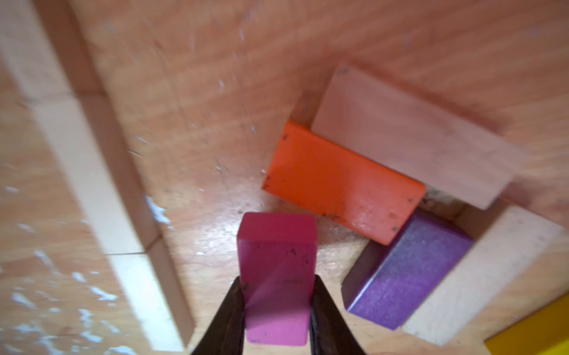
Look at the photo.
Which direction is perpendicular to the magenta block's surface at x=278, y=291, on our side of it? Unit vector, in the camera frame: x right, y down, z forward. [-0.04, 0.37, -0.93]
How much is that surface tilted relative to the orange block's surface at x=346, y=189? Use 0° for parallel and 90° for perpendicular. 3 deg
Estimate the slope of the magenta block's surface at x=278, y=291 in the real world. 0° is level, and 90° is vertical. 3 deg
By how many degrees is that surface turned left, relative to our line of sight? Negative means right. 6
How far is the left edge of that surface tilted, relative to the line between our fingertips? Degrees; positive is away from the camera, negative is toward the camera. 3
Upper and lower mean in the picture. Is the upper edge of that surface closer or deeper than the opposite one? Closer
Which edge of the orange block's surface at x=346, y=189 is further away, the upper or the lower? Lower
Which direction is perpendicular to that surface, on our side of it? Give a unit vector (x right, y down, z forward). [-0.08, 0.33, -0.94]
